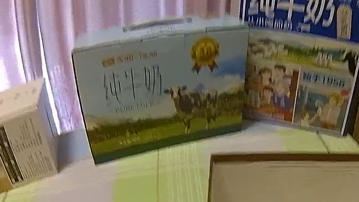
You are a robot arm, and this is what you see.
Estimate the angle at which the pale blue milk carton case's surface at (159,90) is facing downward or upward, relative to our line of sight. Down by 22°
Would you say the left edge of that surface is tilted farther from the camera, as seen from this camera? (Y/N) N
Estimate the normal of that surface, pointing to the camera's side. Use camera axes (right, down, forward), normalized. x=0.22, y=0.40, z=-0.89
